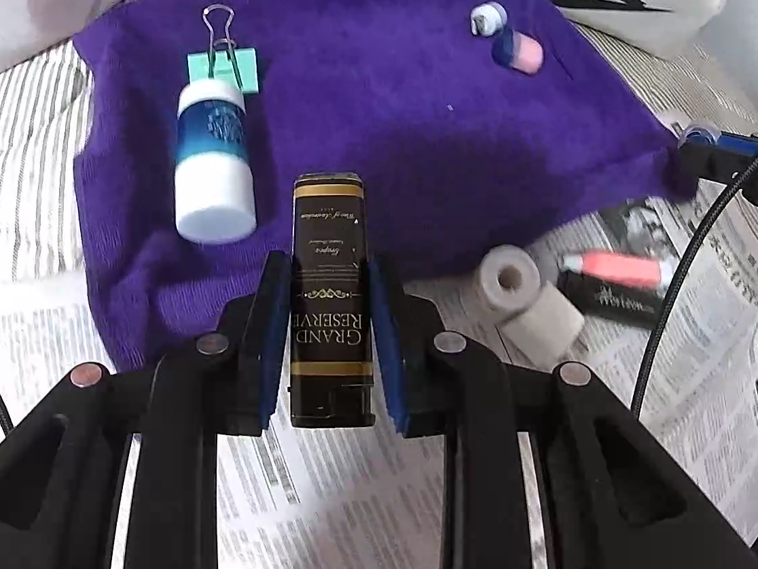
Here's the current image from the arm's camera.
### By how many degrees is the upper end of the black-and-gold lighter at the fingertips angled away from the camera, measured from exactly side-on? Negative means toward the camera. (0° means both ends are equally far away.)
12

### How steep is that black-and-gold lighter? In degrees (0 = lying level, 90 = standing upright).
6°

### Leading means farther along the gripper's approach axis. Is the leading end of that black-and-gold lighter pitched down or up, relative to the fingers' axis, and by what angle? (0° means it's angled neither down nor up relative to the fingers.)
44° up

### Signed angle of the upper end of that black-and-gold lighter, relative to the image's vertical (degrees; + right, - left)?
0

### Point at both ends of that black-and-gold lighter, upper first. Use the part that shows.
(x=329, y=173) and (x=329, y=428)

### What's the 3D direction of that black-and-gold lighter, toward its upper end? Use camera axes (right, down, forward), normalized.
(-0.04, -0.97, 0.22)

